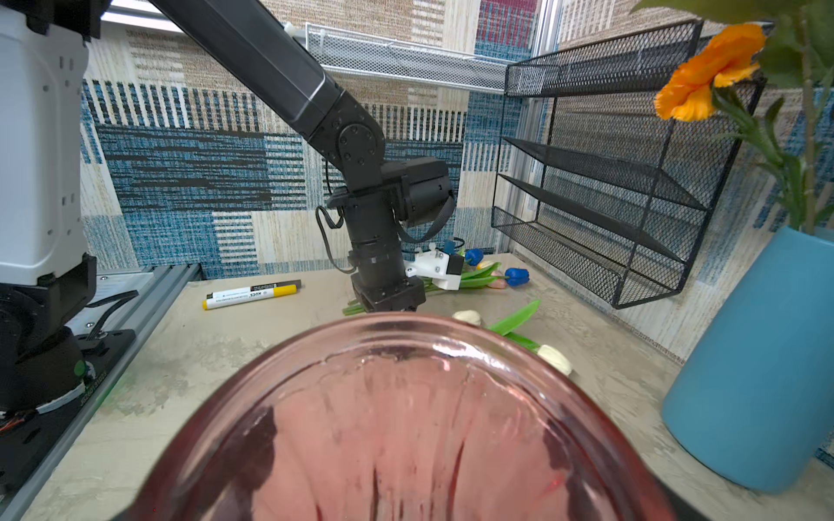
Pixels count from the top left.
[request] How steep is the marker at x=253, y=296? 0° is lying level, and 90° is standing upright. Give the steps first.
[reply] Ends: right x=297, y=288; left x=202, y=305
Axis, left to right (right, down, forward): x=0.89, y=-0.14, z=0.44
Up: x=0.06, y=-0.91, z=-0.40
Result: 0°
